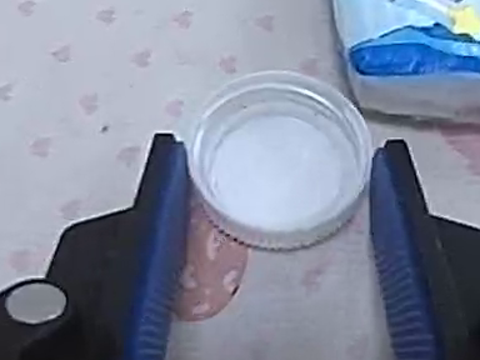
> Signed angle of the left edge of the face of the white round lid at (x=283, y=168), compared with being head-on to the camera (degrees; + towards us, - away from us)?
4
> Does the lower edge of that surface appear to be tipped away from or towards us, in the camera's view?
towards us
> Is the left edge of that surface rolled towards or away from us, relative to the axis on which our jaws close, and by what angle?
3° towards us
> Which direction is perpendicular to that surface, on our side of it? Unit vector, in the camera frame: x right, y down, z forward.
[0.02, -0.40, -0.92]
